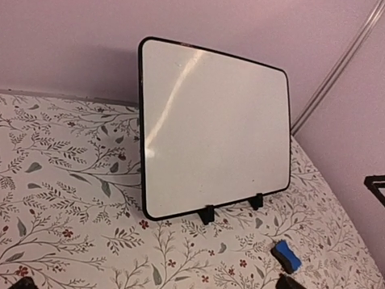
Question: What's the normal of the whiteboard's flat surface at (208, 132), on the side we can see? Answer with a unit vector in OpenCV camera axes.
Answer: (0.62, 0.03, -0.78)

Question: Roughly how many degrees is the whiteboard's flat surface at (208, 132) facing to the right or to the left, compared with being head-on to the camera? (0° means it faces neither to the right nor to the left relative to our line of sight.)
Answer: 42° right

